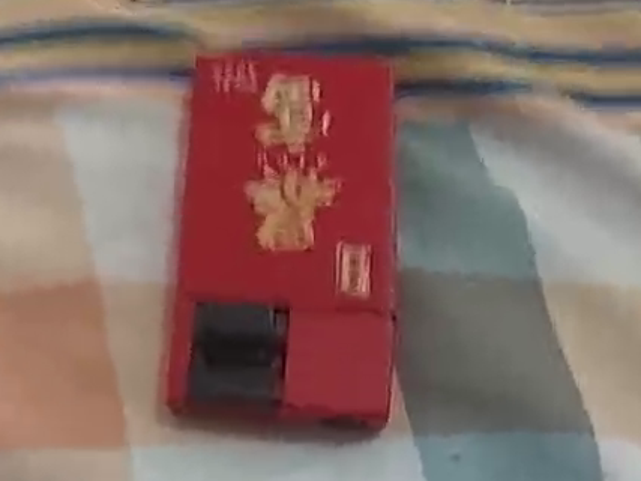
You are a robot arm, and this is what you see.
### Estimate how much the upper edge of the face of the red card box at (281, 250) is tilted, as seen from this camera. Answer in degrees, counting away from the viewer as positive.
25

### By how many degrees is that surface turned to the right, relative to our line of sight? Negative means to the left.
6

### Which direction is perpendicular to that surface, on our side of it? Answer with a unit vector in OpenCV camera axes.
(0.13, -0.44, -0.89)

